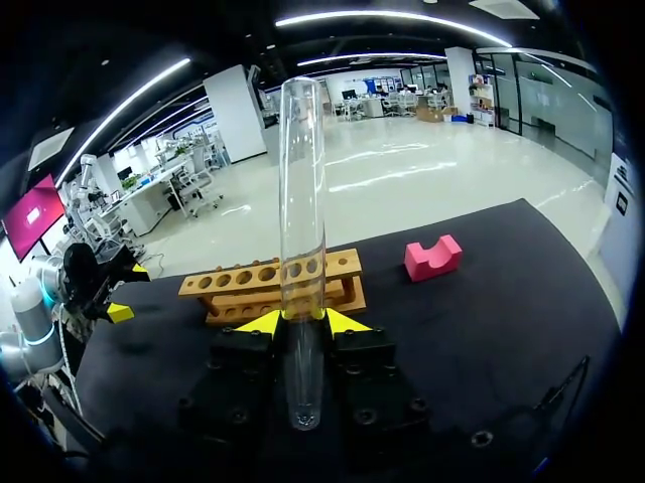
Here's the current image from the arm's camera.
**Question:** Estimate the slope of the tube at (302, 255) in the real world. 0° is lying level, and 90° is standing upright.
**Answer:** 54 deg

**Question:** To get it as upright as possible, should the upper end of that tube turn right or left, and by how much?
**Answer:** turn it 24 deg left

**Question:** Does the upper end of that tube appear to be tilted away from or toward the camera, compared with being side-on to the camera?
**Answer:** toward

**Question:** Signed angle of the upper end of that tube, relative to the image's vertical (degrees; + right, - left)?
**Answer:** 0

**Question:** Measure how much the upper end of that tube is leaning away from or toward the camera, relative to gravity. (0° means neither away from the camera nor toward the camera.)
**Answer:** 30 deg away

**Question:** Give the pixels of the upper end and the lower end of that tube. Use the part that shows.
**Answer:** (303, 77) and (304, 430)

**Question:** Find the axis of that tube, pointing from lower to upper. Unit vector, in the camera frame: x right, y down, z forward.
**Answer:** x=0.00, y=-1.00, z=-0.07

